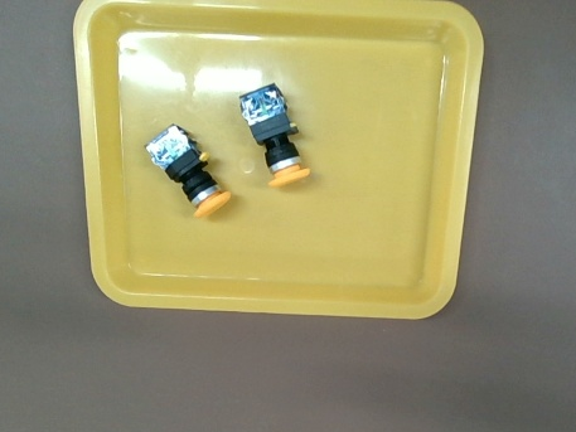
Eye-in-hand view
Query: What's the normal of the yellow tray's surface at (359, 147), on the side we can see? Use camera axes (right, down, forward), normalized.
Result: [-0.07, 0.09, -0.99]
